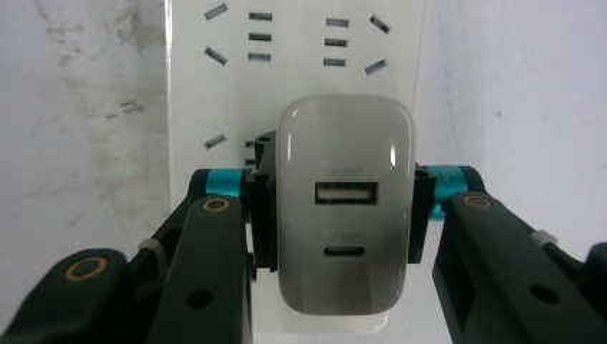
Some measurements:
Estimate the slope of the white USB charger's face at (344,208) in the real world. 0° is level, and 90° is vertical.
5 degrees

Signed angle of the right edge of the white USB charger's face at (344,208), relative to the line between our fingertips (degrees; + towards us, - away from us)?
2

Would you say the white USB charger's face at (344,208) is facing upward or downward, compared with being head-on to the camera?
downward

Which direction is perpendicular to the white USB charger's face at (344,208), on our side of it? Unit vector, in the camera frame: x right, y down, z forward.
[-0.02, 0.19, -0.98]

